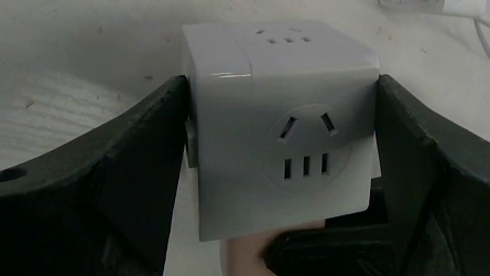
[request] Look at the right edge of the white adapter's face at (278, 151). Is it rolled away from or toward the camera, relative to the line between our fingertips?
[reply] away
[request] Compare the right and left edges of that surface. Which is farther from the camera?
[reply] right
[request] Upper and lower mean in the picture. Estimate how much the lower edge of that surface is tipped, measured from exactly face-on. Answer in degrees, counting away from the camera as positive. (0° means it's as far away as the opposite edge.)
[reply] 30
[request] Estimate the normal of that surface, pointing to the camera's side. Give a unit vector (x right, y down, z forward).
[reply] x=0.20, y=0.46, z=-0.87
